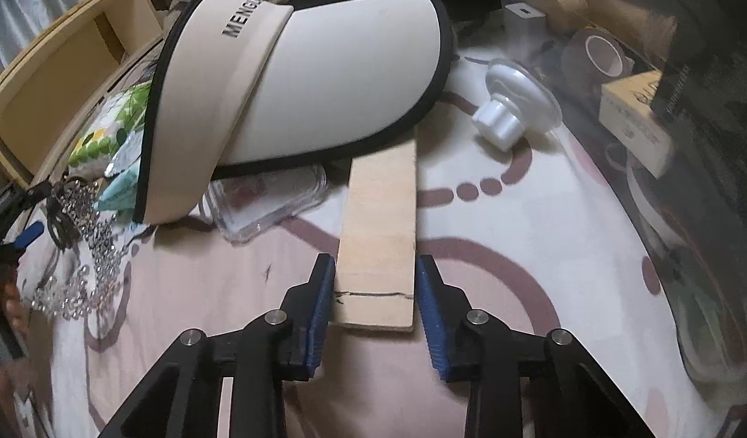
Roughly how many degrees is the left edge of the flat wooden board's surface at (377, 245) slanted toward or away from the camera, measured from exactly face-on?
Away from the camera by 11°.
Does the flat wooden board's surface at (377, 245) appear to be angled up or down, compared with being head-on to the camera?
Up.
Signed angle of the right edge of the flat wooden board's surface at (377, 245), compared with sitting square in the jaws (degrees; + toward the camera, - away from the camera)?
10
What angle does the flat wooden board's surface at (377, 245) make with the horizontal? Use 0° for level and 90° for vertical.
5°.
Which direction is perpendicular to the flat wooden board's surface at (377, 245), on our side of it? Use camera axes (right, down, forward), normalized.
(-0.18, -0.48, -0.86)
